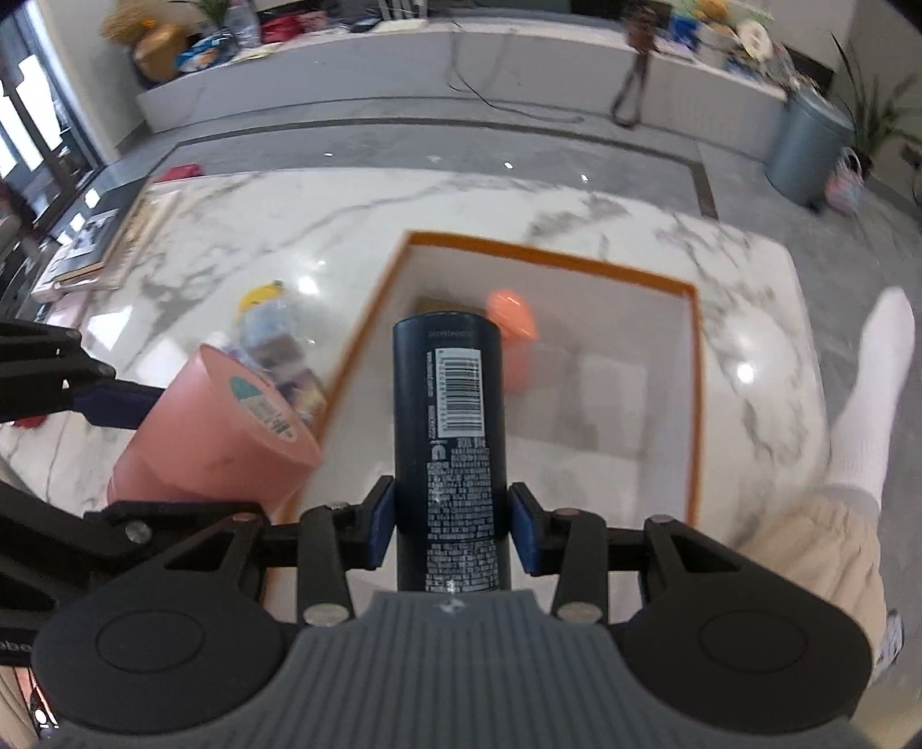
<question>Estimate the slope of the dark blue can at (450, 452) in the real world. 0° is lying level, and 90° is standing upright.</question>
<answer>17 degrees</answer>
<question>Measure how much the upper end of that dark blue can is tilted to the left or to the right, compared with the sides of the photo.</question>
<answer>Left by 1 degree</answer>
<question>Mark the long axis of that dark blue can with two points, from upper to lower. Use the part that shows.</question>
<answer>(447, 312) and (453, 593)</answer>
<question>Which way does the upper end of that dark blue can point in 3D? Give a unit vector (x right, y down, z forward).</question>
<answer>x=-0.03, y=-0.97, z=0.24</answer>
